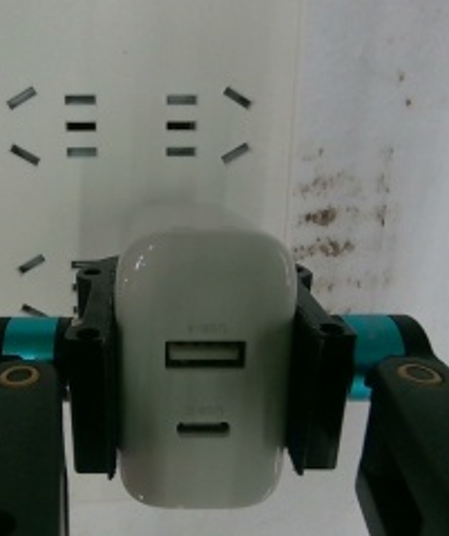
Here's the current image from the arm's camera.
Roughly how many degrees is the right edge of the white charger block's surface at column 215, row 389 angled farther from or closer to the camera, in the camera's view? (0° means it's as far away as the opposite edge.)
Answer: farther by 11 degrees
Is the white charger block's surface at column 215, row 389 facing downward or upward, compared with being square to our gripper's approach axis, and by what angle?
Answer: up by 7 degrees
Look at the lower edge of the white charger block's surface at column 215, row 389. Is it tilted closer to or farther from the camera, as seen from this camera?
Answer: farther
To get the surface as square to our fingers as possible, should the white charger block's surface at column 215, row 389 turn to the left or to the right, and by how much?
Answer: turn it left by 1 degree
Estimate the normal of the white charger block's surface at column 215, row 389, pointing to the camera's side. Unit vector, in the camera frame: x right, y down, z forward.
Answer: (0.20, 0.19, -0.96)
